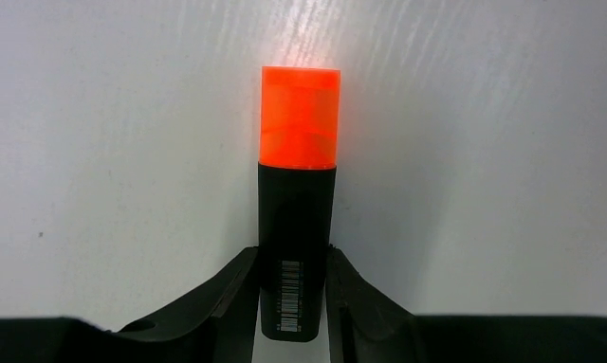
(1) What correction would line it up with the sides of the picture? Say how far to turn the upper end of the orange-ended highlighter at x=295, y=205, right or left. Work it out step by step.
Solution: Ends: upper x=300, y=68; lower x=290, y=341
Result: Turn it left by 2°
